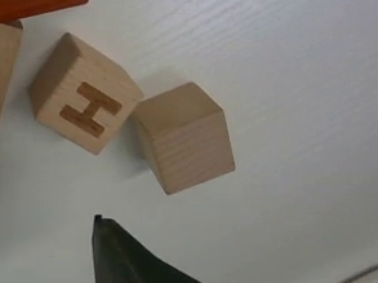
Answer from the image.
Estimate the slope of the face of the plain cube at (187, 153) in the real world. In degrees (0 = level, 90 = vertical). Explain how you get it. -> Normal (right, down, forward): (0.34, 0.45, -0.83)
Up: (0.35, 0.46, -0.81)
Result: 2 deg
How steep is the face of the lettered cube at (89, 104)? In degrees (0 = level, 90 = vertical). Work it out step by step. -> Normal (right, down, forward): (0.35, 0.45, -0.82)
Up: (0.35, 0.46, -0.81)
Result: 1 deg
